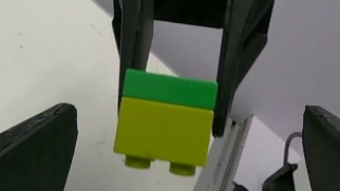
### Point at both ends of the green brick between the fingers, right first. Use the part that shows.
216,97 and 124,83

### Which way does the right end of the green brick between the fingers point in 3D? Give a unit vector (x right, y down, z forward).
(0.98, 0.15, -0.09)

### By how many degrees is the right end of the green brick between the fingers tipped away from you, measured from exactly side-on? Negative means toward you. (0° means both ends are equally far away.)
-5

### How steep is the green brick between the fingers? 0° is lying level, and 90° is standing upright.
32°.

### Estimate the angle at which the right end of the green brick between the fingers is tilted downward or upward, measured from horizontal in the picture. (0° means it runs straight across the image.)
Downward by 9°.

